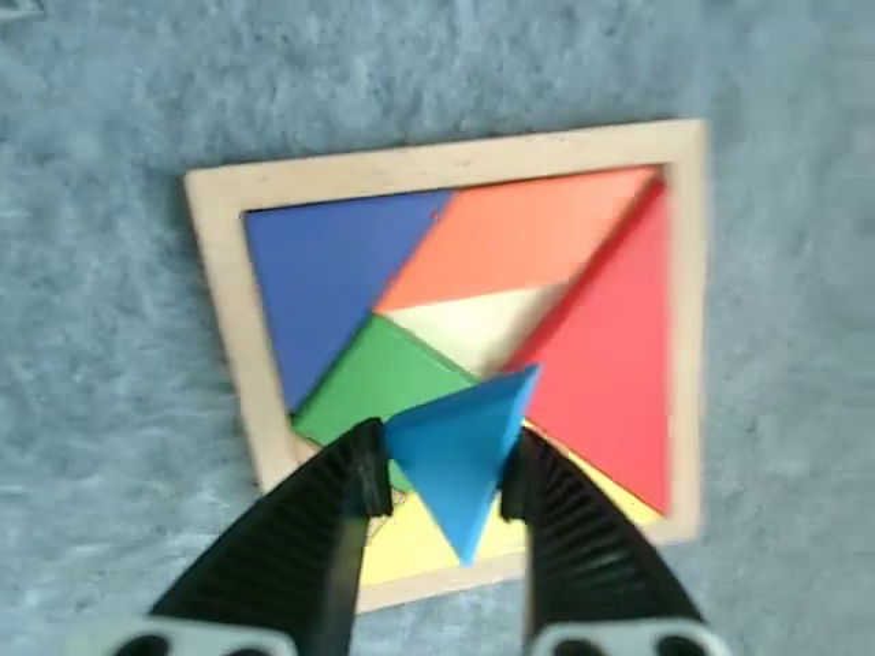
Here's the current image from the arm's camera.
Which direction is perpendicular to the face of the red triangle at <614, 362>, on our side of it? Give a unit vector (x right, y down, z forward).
(0.24, 0.29, -0.93)
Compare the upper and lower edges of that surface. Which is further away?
Lower
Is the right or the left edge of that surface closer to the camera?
Left
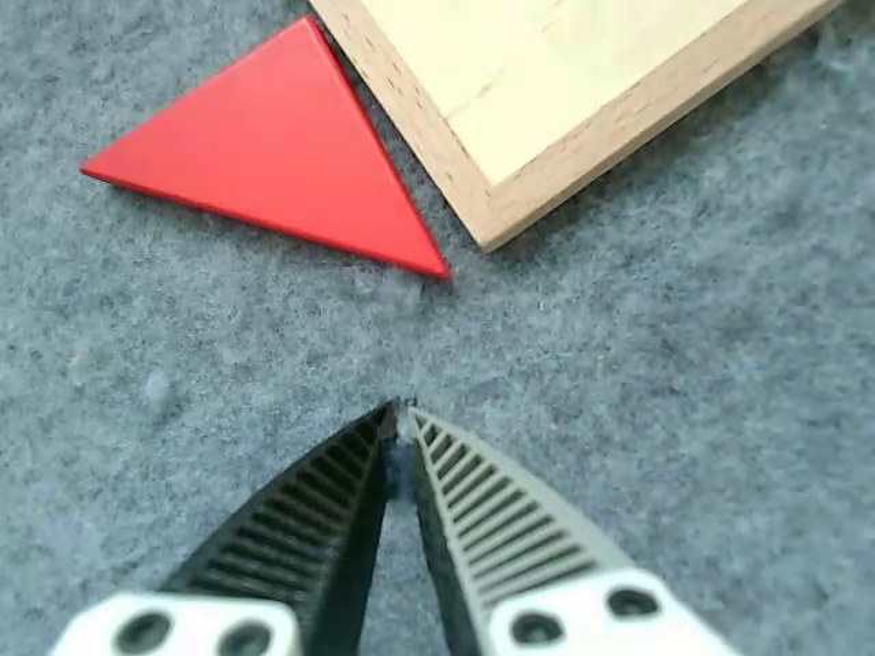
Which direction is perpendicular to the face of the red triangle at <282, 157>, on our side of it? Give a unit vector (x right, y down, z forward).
(-0.21, -0.06, -0.97)
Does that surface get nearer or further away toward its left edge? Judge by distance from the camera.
Further away
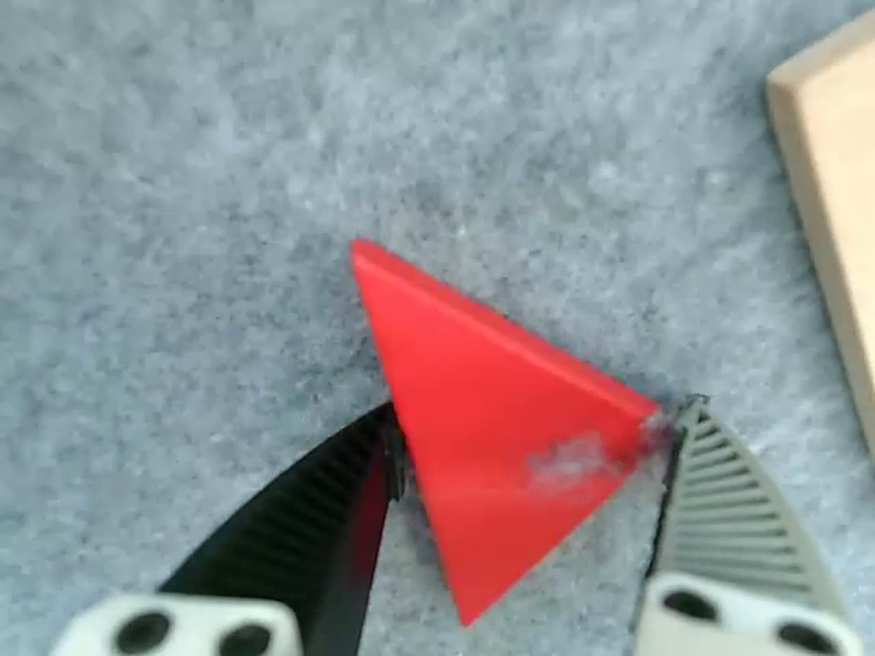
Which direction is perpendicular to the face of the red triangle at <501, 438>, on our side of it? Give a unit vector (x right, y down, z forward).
(0.05, 0.51, -0.86)
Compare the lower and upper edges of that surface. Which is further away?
Lower
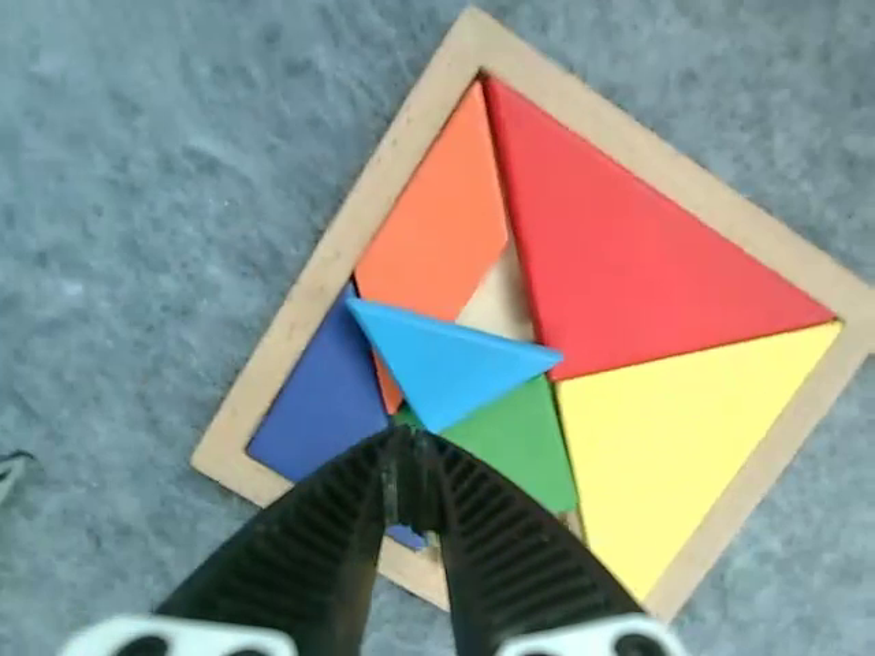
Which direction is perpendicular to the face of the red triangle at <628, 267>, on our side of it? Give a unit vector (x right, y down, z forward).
(0.00, 0.14, -0.99)
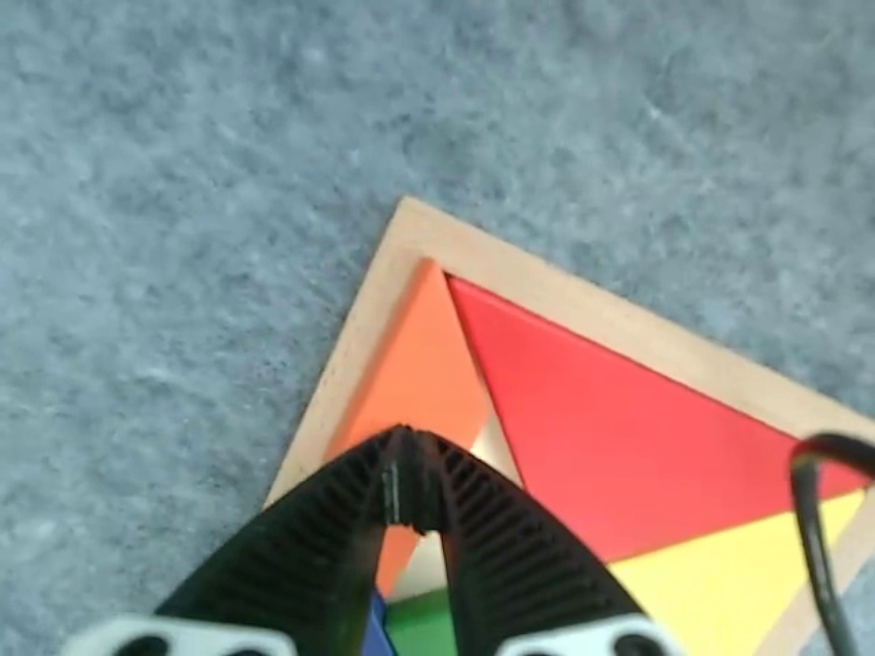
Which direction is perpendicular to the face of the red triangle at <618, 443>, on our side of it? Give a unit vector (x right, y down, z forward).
(-0.06, 0.25, -0.97)
